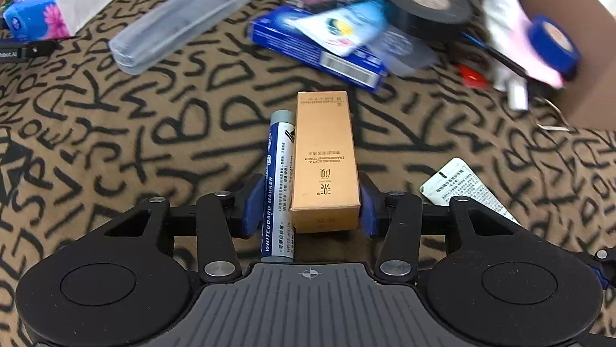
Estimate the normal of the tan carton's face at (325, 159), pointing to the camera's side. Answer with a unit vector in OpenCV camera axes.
x=-0.08, y=-0.55, z=-0.83
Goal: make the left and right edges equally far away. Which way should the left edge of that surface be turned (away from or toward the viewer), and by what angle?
Turn it toward the viewer by 3°.
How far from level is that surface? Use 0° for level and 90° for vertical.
9°.
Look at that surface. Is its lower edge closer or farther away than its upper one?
Closer.
